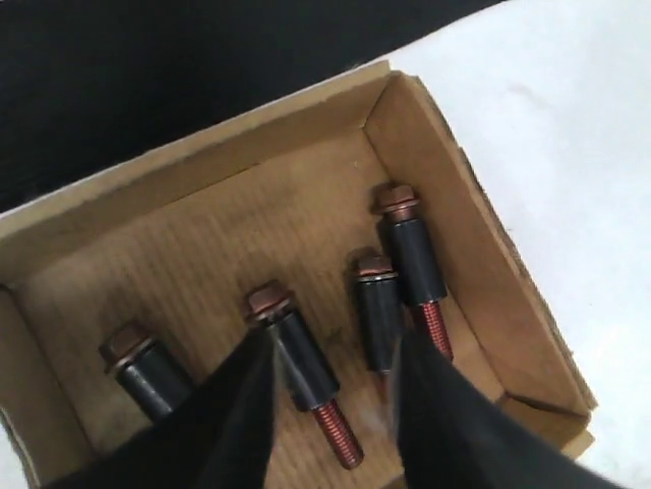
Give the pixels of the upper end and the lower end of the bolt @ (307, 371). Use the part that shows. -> (264, 284) and (354, 468)
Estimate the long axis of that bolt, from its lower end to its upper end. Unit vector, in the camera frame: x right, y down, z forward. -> x=-0.44, y=-0.89, z=-0.06
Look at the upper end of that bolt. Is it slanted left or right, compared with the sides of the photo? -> Left
